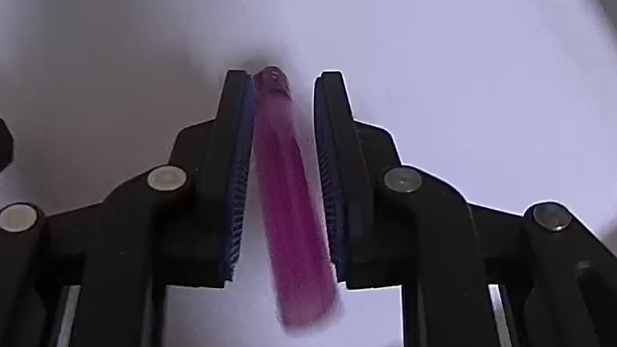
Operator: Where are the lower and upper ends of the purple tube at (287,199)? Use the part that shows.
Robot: (312,328) and (263,67)
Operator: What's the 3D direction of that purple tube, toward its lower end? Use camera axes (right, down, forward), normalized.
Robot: [0.19, 0.96, -0.20]
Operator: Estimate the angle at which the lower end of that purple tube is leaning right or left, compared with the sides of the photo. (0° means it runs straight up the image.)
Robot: Right by 11 deg
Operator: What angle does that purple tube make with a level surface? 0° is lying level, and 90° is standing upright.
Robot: 7 deg
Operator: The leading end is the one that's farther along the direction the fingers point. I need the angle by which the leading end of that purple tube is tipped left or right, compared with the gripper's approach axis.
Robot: Left by 12 deg
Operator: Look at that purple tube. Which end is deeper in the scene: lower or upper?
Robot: Upper
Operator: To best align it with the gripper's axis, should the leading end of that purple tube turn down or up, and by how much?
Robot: Turn it down by 37 deg
